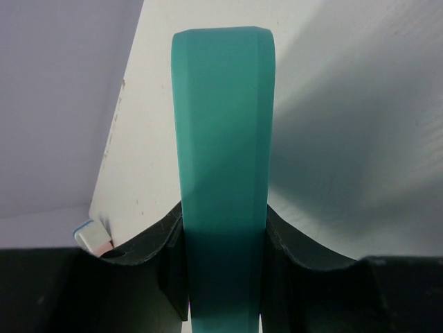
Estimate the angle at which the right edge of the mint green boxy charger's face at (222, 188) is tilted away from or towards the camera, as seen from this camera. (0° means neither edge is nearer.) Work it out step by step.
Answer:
Normal (right, down, forward): [-0.04, 0.32, -0.95]
Result: 2 degrees towards
